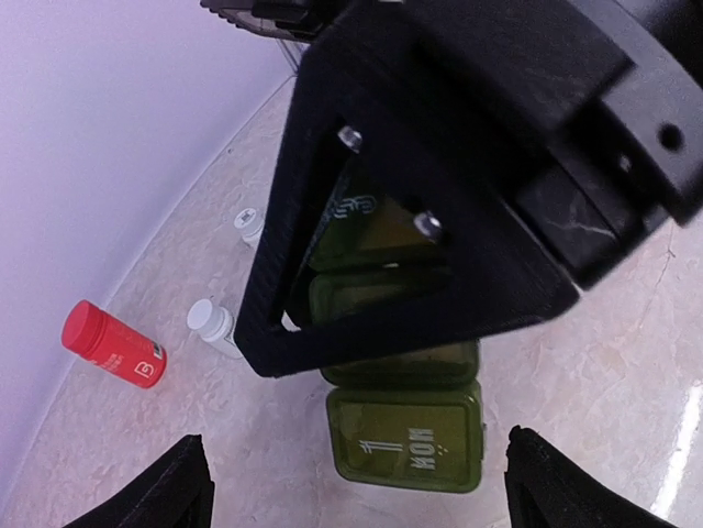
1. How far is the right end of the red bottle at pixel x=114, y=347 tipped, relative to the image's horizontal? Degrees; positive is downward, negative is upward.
30
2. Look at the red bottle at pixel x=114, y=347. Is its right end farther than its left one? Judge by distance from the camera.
Yes.
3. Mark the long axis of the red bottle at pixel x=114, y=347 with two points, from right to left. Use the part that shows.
x=162, y=373 and x=66, y=319
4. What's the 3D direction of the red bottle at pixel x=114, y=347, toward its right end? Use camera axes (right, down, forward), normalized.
x=0.44, y=0.54, z=0.71
